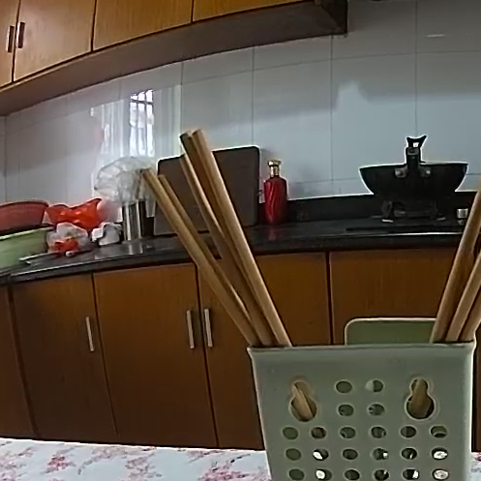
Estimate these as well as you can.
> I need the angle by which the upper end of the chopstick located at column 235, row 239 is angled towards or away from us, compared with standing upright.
3 deg towards.
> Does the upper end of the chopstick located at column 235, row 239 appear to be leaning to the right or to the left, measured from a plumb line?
Left.
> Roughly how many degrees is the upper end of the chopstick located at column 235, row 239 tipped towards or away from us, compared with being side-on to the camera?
6 deg towards.
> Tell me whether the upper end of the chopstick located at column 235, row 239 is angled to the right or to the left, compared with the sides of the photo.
Left.
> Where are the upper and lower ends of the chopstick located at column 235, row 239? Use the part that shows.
column 190, row 129 and column 285, row 347
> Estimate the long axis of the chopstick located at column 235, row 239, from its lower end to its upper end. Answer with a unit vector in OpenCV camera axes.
x=-0.41, y=-0.90, z=-0.11
